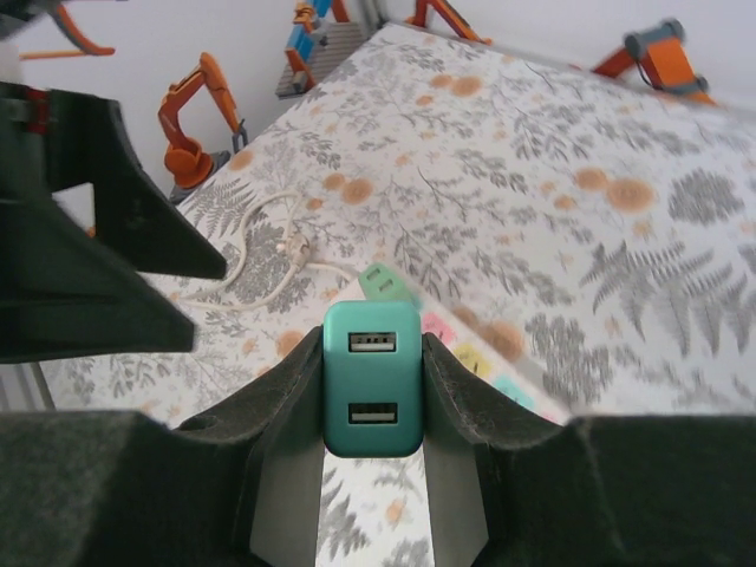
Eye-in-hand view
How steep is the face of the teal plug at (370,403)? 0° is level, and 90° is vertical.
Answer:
33°.
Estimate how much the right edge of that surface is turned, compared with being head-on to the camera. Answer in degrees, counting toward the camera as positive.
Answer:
4
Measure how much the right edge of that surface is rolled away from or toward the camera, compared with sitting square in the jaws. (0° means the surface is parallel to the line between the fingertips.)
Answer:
2° toward the camera.
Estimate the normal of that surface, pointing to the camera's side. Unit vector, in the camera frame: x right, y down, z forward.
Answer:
(-0.05, -0.05, -1.00)
